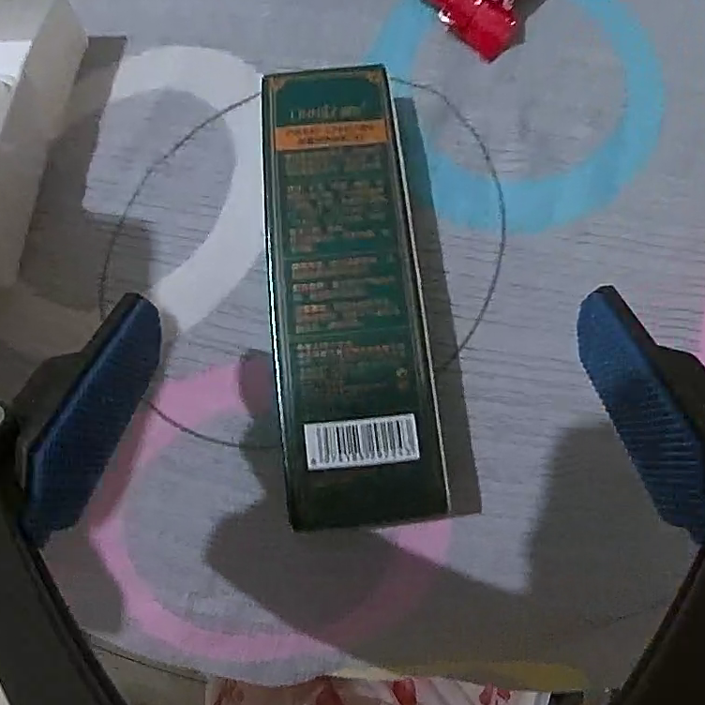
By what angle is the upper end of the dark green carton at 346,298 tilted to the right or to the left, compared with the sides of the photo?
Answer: Left by 6 degrees
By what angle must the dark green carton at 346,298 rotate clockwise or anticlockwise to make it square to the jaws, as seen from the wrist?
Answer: Turn it clockwise by 9 degrees
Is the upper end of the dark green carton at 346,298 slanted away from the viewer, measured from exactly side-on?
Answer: Yes
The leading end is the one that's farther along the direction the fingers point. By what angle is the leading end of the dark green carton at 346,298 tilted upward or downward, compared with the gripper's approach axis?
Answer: Up by 48 degrees
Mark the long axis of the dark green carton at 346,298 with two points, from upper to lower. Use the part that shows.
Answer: 323,69 and 374,525
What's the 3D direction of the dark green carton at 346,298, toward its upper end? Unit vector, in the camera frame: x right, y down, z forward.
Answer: x=-0.11, y=-0.99, z=0.12
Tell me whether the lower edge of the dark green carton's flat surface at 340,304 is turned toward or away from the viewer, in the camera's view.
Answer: Toward
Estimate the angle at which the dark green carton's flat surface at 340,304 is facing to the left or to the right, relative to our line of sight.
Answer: Left by 3 degrees
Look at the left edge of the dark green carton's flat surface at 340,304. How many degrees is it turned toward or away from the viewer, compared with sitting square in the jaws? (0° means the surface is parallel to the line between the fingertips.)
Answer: 0 degrees
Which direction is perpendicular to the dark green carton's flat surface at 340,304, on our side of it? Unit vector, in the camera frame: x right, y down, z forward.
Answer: x=-0.03, y=-0.11, z=-0.99
